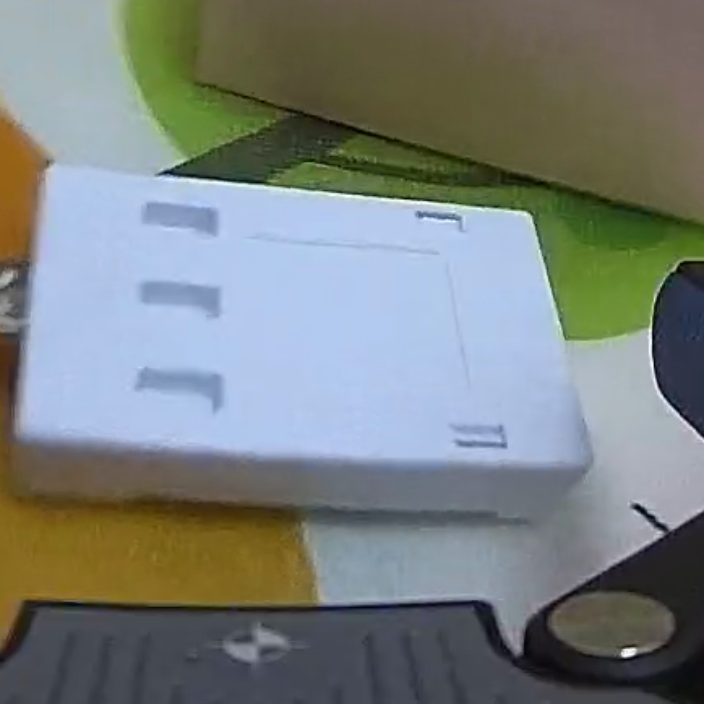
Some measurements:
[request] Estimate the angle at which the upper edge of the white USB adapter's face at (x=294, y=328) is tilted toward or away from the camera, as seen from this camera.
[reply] 35° away from the camera.
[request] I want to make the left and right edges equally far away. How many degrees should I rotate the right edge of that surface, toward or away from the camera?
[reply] Turn it 12° toward the camera.
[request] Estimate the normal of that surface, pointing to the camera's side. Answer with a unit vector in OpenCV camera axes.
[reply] (0.21, -0.55, -0.81)
